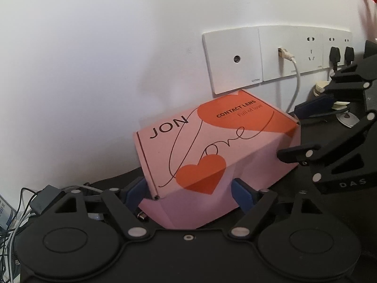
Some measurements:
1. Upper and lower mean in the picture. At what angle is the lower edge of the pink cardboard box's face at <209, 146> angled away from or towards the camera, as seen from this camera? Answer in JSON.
{"direction": "towards", "degrees": 47}
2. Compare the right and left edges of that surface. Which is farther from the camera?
Left
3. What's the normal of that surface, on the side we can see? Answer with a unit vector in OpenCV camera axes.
[-0.19, -0.74, -0.64]
